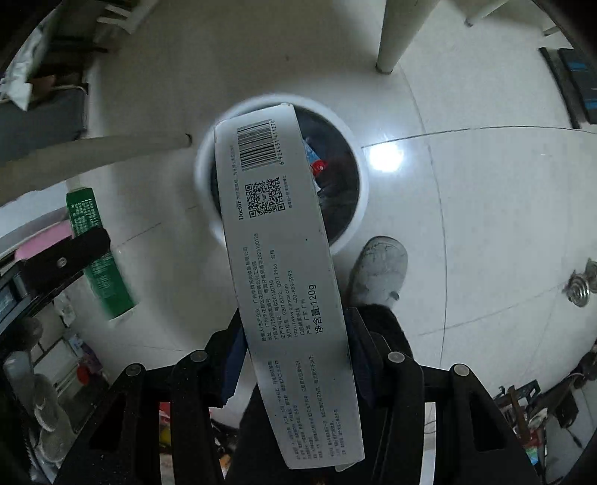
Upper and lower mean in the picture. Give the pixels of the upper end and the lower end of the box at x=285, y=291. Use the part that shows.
x=251, y=109 and x=327, y=469

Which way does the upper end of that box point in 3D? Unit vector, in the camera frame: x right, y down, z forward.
x=-0.20, y=-0.97, z=0.14

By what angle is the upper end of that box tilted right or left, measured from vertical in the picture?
left by 12°

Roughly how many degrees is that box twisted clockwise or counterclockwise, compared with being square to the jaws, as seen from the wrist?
counterclockwise by 13°

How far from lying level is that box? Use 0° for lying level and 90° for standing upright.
25°

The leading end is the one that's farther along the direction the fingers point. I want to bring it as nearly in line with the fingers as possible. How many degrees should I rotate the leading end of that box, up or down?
turn it down by 70°

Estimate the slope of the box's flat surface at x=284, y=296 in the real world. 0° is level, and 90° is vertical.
28°

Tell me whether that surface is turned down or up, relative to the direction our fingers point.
up

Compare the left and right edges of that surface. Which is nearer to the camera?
right

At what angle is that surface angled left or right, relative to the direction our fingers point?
left by 5°

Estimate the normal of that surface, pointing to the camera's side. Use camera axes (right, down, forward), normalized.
x=-0.08, y=-0.12, z=-0.99

